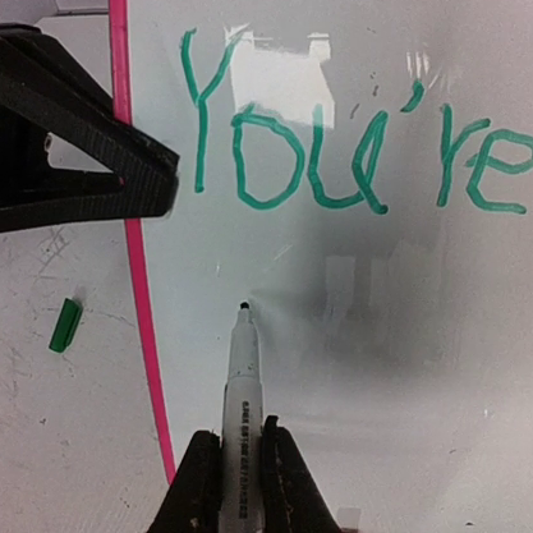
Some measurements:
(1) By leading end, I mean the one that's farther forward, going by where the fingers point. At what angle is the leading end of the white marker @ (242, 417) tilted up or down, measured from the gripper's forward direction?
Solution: Down by 2 deg.
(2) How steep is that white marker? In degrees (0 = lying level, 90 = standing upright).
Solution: 31 deg.
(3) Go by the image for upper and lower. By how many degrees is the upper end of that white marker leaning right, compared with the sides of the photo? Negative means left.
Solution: 1
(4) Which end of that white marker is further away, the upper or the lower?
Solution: Upper.
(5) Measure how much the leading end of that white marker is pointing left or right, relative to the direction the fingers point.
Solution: Right by 1 deg.
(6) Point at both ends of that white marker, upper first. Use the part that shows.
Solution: (245, 302) and (239, 532)
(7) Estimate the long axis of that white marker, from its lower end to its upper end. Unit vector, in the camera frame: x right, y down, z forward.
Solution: x=-0.03, y=-0.50, z=0.87
